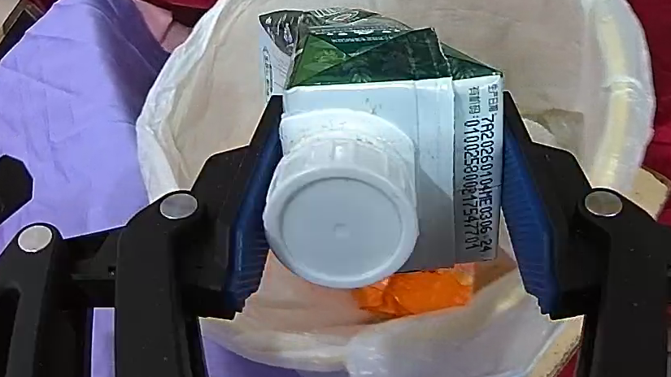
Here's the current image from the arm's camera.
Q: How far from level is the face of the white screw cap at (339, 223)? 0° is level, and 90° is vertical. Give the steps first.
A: Normal (right, down, forward): (-0.07, 0.45, -0.89)
Up: (-0.46, -0.35, -0.81)
Result: 53 degrees.
